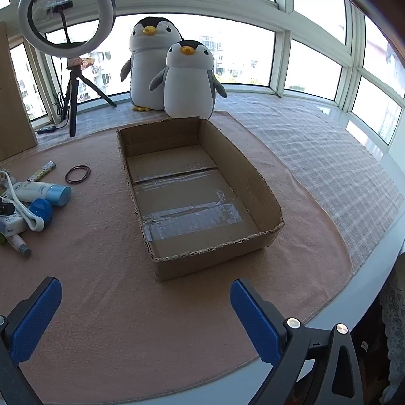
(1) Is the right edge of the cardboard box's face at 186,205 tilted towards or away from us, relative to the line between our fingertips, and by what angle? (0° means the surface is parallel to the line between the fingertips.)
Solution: towards by 7°
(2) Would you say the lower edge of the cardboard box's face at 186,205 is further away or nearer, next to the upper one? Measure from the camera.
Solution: nearer
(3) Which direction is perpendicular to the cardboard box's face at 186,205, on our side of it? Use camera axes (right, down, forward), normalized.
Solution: x=0.11, y=-0.64, z=-0.76
